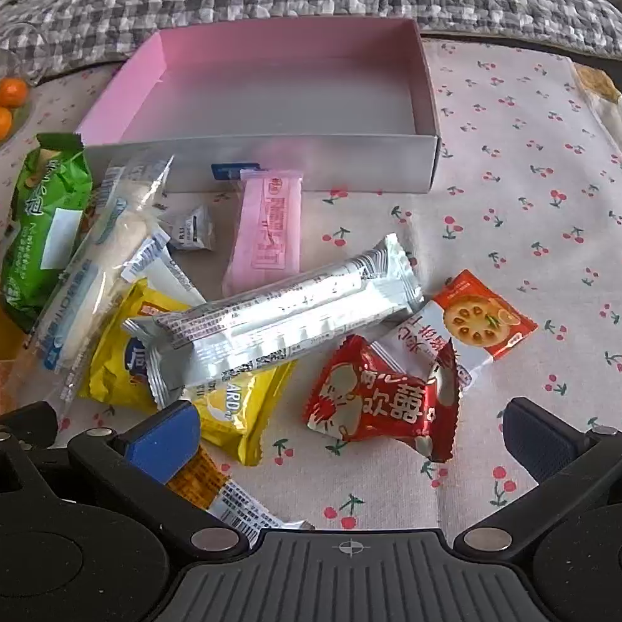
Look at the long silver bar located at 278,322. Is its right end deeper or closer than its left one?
Deeper
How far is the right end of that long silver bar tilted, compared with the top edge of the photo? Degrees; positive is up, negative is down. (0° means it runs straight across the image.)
20
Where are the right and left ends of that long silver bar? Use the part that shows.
415,271 and 142,372
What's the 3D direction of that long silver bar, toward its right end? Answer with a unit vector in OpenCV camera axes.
x=0.85, y=-0.31, z=0.43
